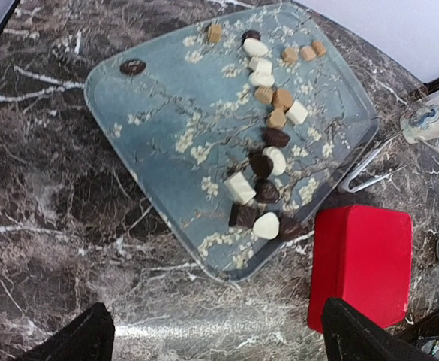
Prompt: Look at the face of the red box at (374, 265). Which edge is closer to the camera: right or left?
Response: Left

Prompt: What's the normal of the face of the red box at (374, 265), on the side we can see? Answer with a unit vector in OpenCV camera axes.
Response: [0.35, -0.19, -0.92]

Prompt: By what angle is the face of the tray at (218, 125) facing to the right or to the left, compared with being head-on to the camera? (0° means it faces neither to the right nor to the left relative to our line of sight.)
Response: Right by 22 degrees

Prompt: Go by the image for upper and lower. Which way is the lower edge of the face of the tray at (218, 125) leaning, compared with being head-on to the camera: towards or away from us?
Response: Towards

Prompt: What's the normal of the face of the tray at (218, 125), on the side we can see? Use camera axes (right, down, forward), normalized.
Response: [0.35, -0.18, -0.92]

